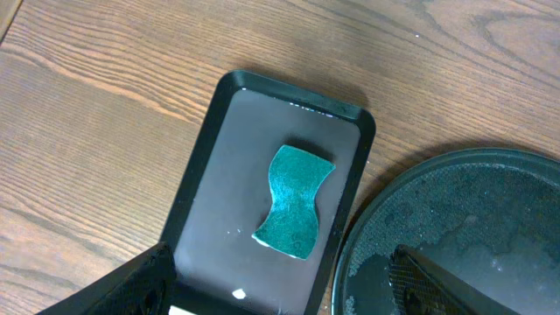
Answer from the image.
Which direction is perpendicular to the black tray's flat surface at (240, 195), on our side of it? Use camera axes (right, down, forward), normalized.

x=-0.06, y=-0.12, z=-0.99

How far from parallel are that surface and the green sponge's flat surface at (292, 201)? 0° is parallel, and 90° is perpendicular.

2 degrees.

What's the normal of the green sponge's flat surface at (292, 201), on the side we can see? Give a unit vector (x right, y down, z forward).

x=-0.03, y=-0.11, z=-0.99

